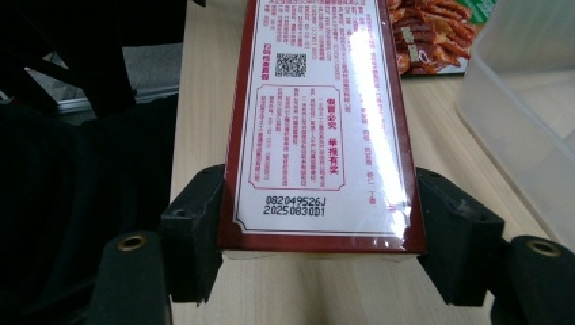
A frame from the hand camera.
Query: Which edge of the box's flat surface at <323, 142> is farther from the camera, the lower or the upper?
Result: Upper
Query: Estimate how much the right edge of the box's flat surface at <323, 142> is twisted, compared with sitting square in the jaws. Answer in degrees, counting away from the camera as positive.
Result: 0
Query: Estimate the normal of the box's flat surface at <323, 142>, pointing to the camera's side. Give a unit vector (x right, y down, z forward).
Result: [0.00, -0.44, -0.90]
